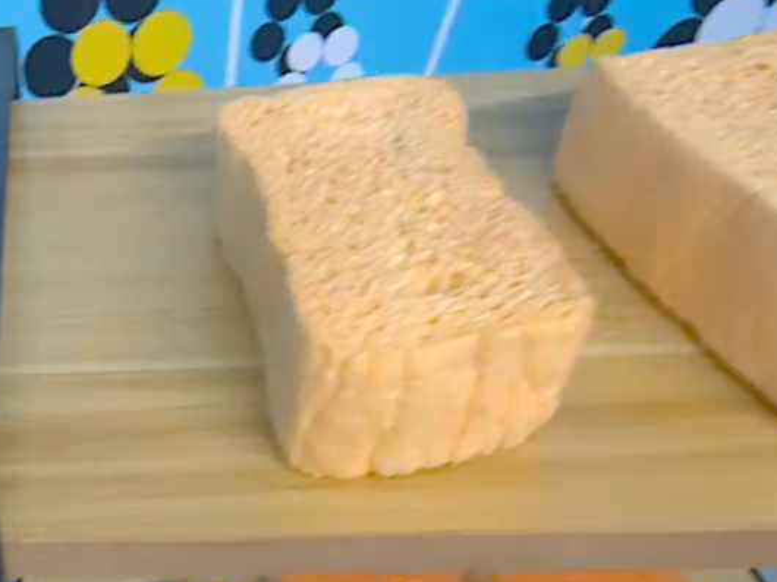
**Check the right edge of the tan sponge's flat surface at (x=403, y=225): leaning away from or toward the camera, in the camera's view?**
away

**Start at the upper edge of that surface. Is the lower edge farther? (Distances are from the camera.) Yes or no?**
no

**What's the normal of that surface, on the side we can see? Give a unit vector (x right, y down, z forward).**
(0.15, -0.83, -0.54)

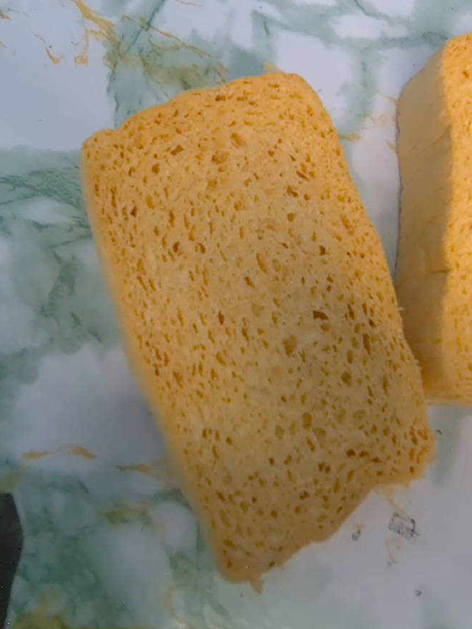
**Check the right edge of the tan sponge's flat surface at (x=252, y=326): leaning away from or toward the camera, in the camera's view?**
away

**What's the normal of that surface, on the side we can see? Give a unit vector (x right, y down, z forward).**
(0.17, -0.07, -0.98)

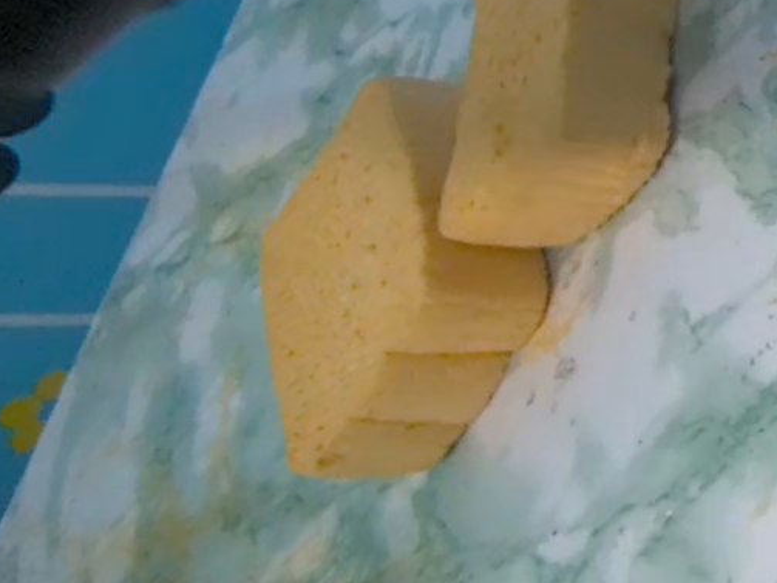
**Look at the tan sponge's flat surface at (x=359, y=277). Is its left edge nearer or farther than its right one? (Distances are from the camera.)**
farther

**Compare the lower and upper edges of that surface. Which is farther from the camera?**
upper

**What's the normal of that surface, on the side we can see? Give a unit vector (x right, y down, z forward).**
(-0.92, -0.10, -0.37)

